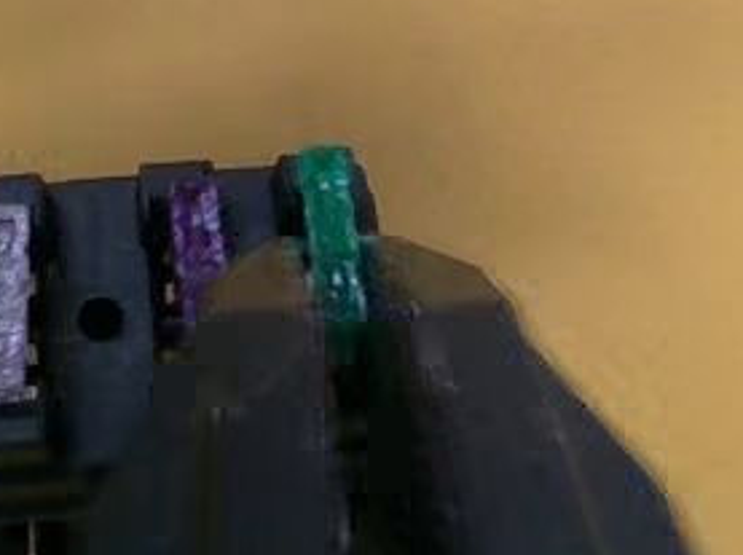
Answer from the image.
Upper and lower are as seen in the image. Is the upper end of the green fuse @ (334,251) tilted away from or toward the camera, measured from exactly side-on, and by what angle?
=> 43 degrees away
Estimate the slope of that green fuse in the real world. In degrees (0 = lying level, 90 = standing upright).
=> 20 degrees
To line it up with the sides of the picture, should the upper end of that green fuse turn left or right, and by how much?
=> turn it 8 degrees right
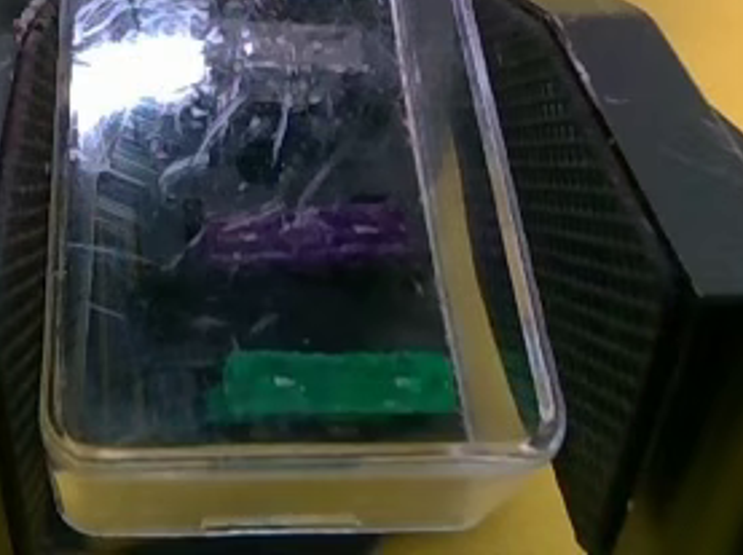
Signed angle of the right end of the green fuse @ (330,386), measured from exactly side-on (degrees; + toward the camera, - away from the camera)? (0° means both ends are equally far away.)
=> -6
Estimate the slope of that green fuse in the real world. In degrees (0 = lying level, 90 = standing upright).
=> 7 degrees
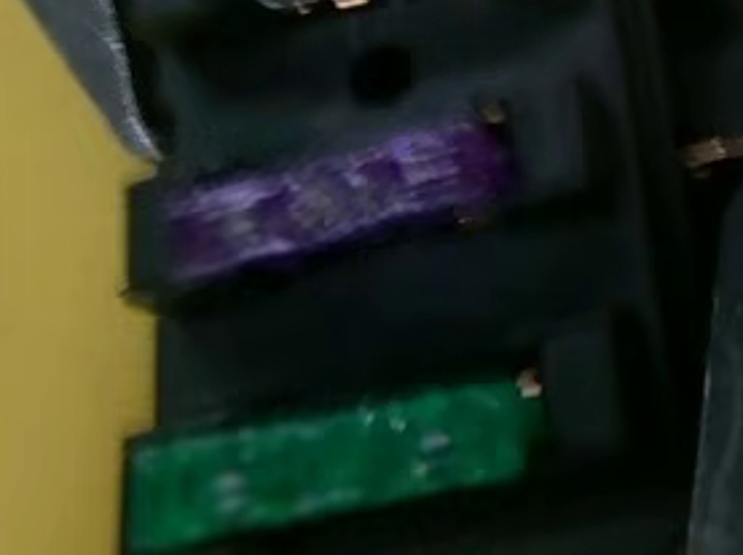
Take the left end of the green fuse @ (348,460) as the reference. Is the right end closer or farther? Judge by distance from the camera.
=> closer
